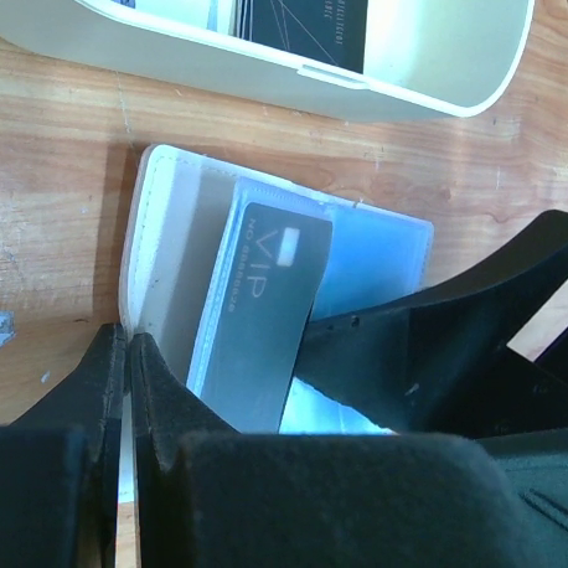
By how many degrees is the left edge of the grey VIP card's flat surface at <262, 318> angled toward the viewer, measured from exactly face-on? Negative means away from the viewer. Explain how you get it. Normal (right, down, forward): x=0.74, y=0.21, z=-0.65
Result: 47
